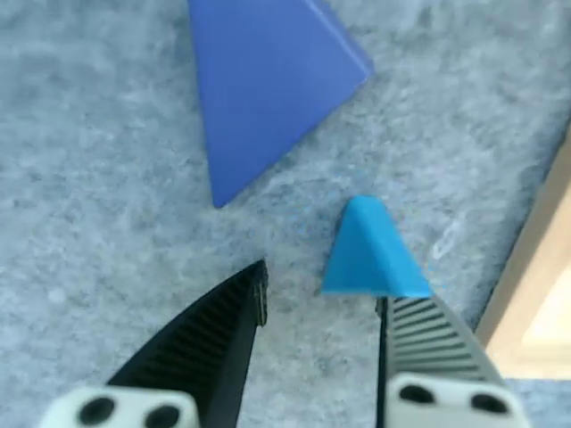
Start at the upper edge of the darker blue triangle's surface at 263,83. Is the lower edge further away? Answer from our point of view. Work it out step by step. Normal (right, down, forward): x=-0.04, y=0.61, z=-0.79
Result: yes
